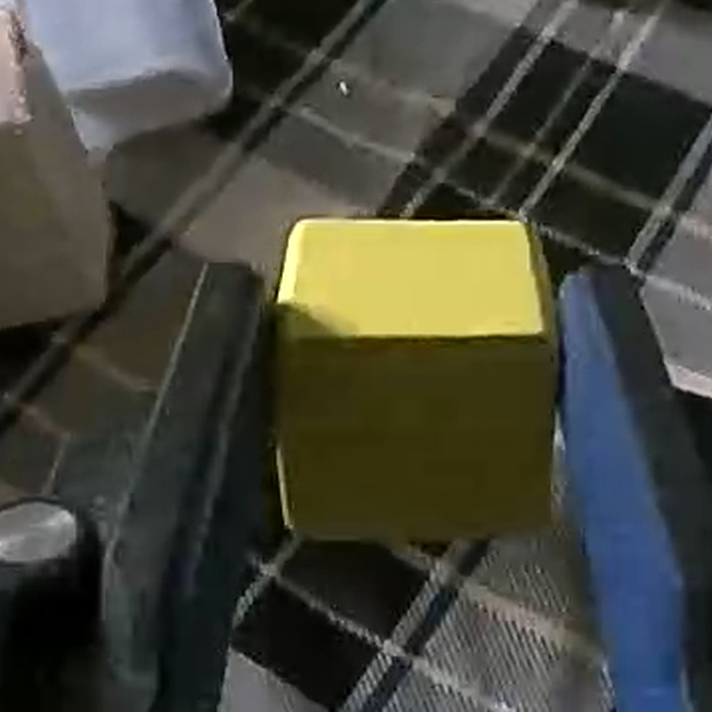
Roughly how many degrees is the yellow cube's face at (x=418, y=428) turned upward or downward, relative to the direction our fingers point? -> downward by 4°
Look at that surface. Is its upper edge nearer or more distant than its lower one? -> nearer
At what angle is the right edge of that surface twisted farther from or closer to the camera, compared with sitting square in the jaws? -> farther from the camera by 1°
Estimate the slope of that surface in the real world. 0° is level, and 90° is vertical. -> 66°
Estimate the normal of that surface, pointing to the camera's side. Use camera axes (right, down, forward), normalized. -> x=-0.01, y=0.59, z=-0.81
